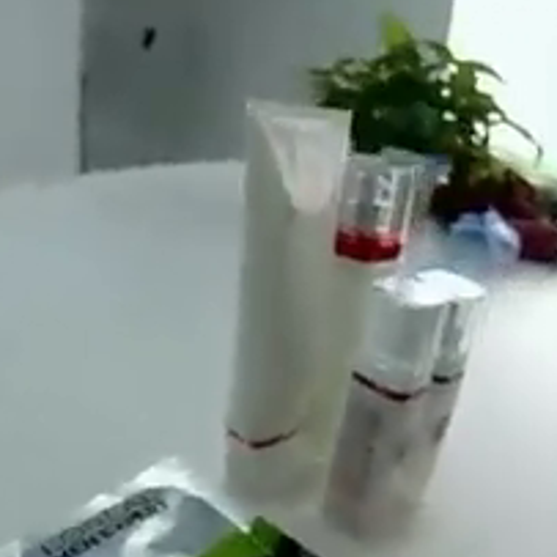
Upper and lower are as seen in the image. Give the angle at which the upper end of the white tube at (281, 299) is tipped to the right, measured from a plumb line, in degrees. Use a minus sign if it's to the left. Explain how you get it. Ends: upper (293, 105); lower (265, 496)
Axis, lower to upper (right, down, forward): (0.07, -0.95, -0.30)
Up: (0.12, -0.94, -0.32)
Result: -3
